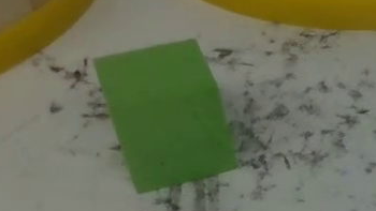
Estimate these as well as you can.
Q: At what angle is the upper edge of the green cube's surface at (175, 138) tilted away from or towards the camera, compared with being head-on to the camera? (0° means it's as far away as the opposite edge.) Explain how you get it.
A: Normal (right, down, forward): x=0.15, y=0.49, z=-0.86
Result: 32° towards the camera.
